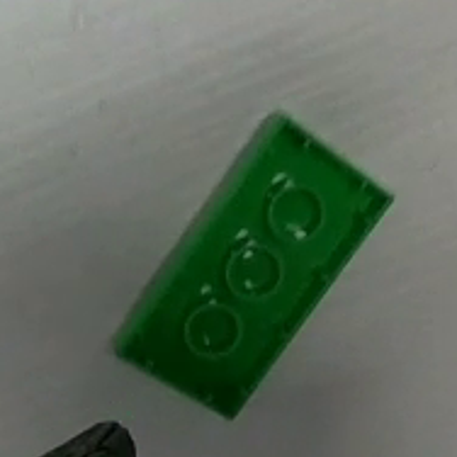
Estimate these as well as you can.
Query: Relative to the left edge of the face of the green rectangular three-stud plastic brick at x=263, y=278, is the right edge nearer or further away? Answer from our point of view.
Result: further away
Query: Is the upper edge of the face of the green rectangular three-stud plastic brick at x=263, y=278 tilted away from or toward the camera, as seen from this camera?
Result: toward the camera
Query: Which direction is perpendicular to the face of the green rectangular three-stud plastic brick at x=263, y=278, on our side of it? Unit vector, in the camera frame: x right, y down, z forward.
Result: (0.16, 0.24, -0.96)
